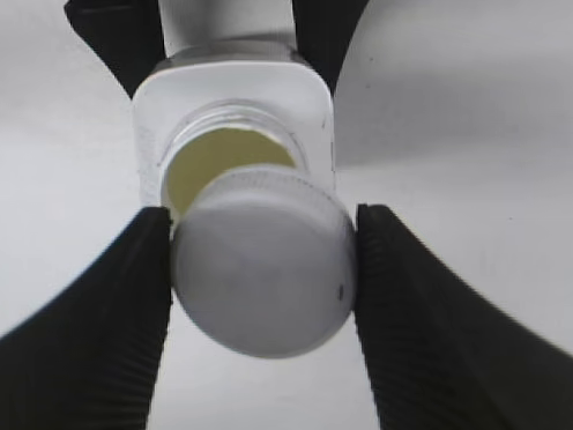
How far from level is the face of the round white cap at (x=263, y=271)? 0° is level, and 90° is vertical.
8 degrees
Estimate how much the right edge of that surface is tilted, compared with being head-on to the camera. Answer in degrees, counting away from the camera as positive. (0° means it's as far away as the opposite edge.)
-9
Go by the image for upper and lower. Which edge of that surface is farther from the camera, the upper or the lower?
the lower edge
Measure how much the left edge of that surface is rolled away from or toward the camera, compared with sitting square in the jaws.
9 degrees away from the camera
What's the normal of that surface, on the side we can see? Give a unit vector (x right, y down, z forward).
[-0.10, 0.39, -0.91]
